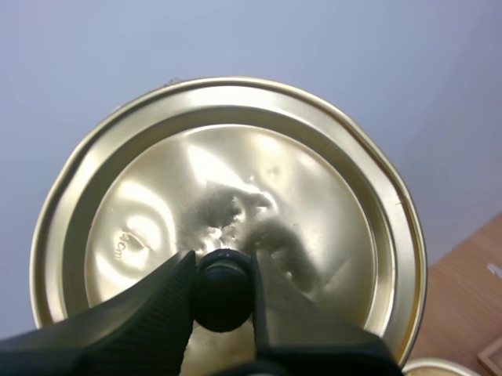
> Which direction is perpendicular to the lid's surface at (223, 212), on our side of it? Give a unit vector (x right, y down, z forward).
[-0.01, 0.06, -1.00]
